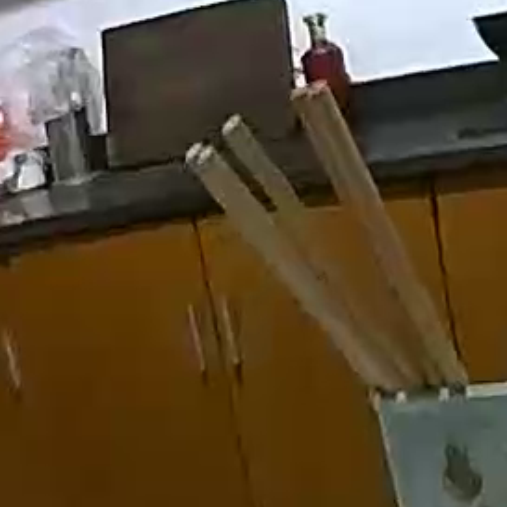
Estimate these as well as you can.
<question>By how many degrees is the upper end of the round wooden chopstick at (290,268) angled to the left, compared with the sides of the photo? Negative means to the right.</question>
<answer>39</answer>
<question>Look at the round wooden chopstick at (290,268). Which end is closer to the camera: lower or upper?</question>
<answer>The upper end</answer>
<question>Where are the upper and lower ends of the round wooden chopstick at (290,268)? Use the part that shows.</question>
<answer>(193,146) and (389,389)</answer>
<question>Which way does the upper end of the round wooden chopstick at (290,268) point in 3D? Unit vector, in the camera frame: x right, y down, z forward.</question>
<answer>[-0.61, -0.75, -0.25]</answer>
